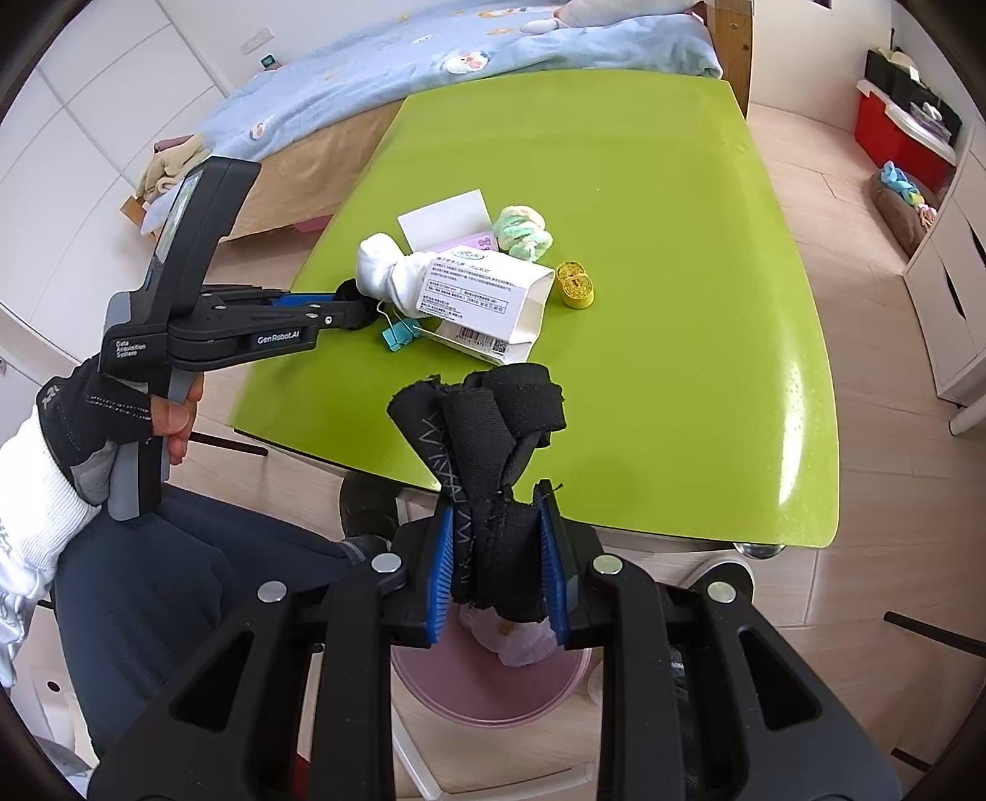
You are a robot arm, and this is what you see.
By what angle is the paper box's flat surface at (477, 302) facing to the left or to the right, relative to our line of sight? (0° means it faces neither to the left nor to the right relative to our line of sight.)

left by 28 deg

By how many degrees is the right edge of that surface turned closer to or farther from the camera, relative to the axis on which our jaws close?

closer by 26 deg

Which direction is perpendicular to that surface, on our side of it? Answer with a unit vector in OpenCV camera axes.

x=-0.43, y=0.04, z=-0.90

